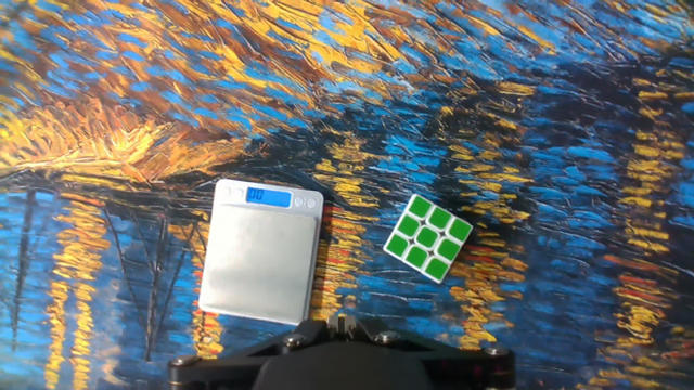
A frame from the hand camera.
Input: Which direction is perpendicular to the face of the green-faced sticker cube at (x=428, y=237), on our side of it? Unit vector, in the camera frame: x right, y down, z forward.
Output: x=-0.10, y=-0.02, z=-0.99
